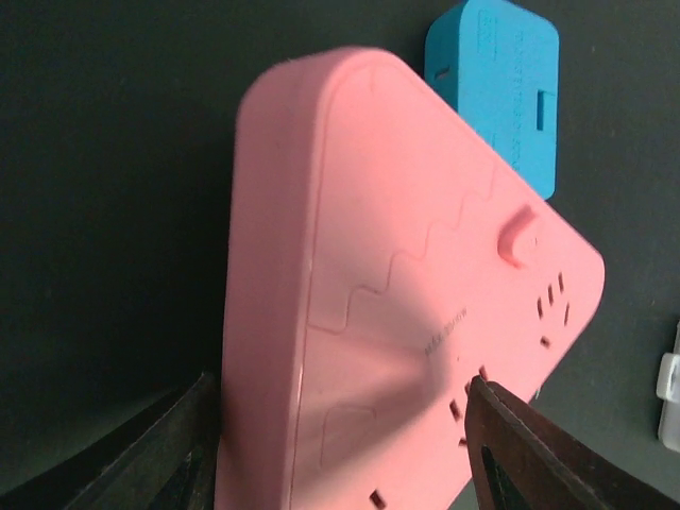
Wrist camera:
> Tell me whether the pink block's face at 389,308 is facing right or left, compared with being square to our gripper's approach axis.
Right.
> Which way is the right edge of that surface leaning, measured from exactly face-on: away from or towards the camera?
Away.
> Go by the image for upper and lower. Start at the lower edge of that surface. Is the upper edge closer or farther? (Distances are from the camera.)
Closer.
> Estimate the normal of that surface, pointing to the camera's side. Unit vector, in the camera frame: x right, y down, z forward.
x=0.60, y=0.13, z=-0.79
